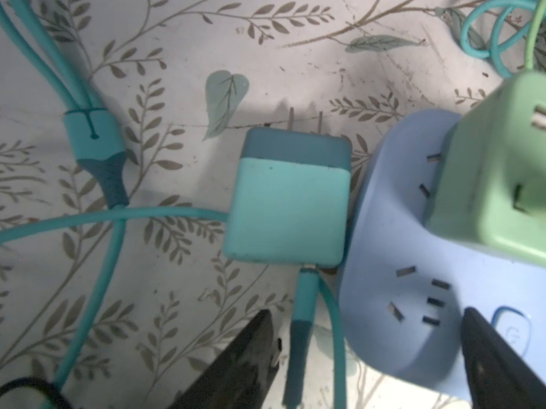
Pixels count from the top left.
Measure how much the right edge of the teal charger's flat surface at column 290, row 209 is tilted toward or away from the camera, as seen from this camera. 5° toward
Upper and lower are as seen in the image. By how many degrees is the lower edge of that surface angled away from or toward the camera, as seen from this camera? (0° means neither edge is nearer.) 4° toward
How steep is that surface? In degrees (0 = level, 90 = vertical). 5°
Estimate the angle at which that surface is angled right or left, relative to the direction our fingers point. 13° right
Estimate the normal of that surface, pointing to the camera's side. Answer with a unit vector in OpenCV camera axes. x=-0.15, y=-0.09, z=-0.99
